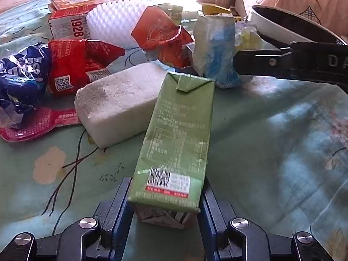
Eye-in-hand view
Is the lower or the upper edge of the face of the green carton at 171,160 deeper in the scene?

upper

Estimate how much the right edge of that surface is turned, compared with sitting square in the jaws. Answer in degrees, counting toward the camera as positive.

-3

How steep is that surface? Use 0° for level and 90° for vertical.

5°

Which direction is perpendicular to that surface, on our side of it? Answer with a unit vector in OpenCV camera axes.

[0.10, -0.60, -0.79]

